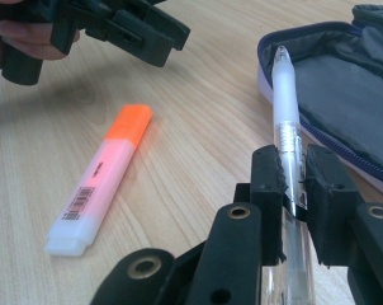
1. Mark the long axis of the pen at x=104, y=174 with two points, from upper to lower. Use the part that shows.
x=142, y=103 and x=60, y=256
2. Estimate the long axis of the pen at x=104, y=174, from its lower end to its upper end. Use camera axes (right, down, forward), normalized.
(0.23, -0.77, 0.60)
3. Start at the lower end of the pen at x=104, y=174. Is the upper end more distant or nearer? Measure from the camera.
more distant
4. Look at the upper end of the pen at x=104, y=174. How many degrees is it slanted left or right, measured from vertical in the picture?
28 deg right
